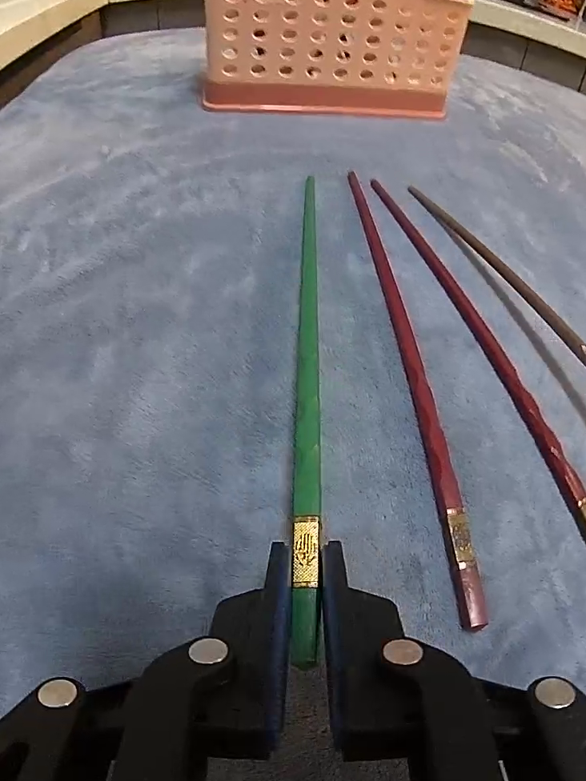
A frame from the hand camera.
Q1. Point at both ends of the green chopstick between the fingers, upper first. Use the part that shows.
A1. (x=309, y=177) and (x=305, y=669)

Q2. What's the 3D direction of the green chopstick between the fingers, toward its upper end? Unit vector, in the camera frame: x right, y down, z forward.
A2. (0.02, -0.75, 0.66)

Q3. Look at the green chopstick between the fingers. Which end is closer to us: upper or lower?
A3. Lower.

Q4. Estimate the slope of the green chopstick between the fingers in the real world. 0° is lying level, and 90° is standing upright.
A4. 8°.

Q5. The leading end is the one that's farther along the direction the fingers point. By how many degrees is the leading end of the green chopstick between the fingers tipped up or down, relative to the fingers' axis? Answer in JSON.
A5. {"direction": "up", "degrees": 37}

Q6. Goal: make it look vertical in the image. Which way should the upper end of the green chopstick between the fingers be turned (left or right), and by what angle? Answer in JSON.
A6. {"turn": "none", "degrees": 0}

